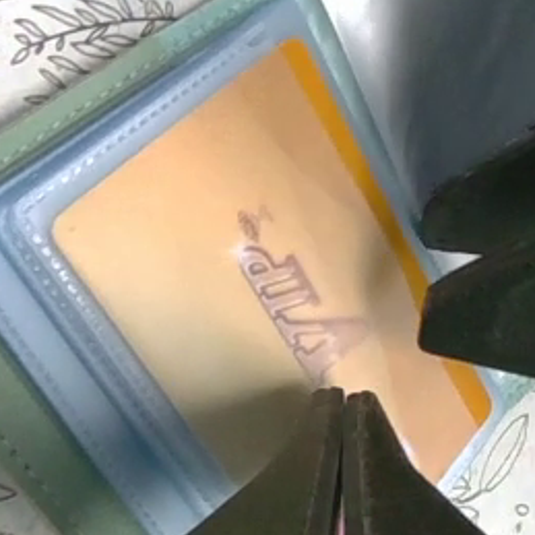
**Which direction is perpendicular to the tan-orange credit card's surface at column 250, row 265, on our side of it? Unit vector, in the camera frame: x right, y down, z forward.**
[0.56, 0.04, -0.83]

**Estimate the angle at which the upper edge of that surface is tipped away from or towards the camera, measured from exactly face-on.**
towards the camera by 3 degrees

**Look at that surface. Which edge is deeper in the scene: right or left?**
the right edge

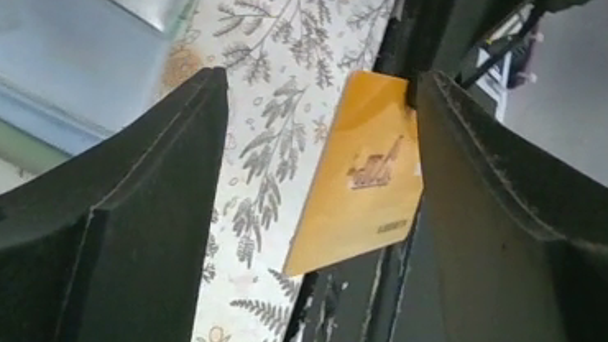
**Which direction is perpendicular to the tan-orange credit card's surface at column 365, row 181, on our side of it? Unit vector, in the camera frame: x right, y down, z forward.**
[0.76, 0.39, -0.51]

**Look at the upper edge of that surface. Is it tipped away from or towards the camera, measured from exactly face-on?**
towards the camera

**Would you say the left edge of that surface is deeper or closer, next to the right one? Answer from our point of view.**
closer

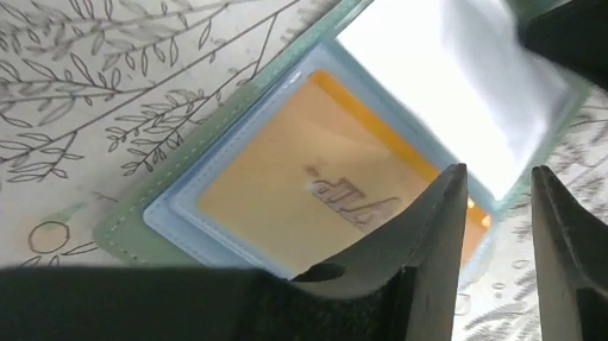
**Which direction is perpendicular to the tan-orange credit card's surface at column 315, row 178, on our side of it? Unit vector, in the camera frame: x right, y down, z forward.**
[0.21, 0.11, -0.97]

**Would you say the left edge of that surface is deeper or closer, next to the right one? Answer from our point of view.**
closer

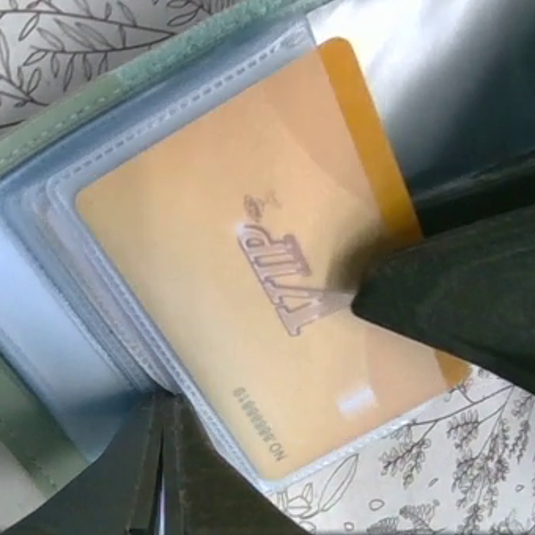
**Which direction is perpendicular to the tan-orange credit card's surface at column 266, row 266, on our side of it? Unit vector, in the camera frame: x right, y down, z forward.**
[0.29, 0.32, -0.90]

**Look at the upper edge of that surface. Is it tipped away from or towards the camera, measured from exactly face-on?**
towards the camera

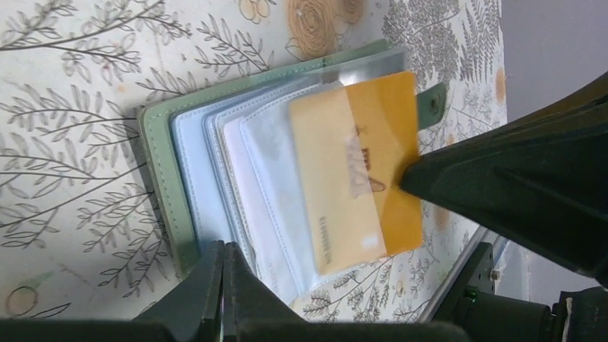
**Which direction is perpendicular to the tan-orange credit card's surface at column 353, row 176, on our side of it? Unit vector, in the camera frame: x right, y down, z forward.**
[0.36, 0.20, -0.91]

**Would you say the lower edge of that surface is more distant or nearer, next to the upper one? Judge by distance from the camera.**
more distant

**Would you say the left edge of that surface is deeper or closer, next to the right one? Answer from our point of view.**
closer

